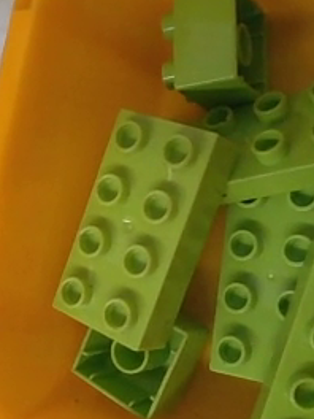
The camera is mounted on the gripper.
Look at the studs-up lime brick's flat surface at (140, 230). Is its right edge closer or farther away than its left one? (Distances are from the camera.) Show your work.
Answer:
Normal (right, down, forward): (-0.40, -0.13, -0.91)
Result: Closer.
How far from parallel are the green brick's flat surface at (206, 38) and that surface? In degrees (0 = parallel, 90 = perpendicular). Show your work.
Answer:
Normal (right, down, forward): (-0.44, -0.12, -0.89)
Other normal: (-0.40, -0.13, -0.91)
Result: 3°.
